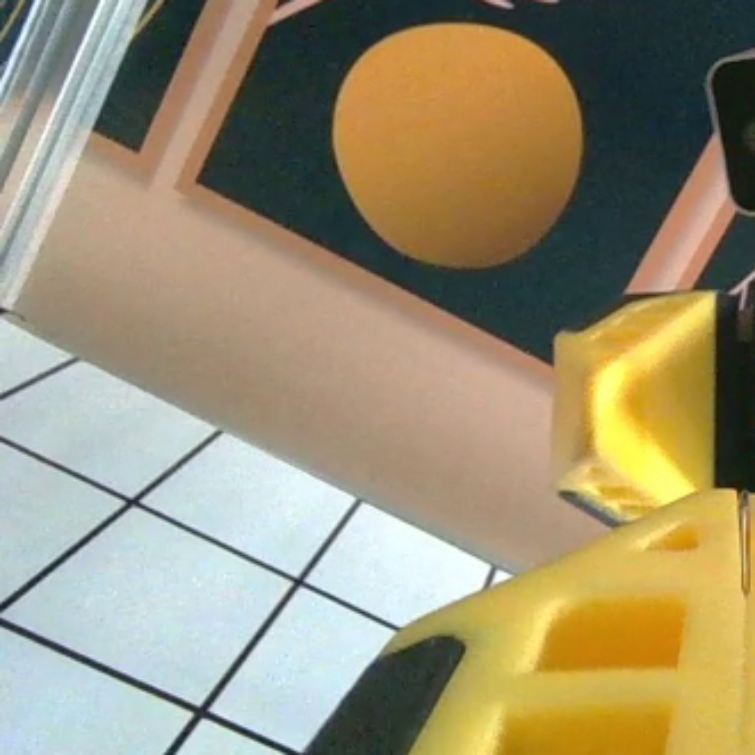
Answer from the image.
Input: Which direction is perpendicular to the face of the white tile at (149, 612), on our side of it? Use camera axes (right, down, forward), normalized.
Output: (0.38, -0.80, -0.46)
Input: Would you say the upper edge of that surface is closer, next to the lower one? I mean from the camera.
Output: No.
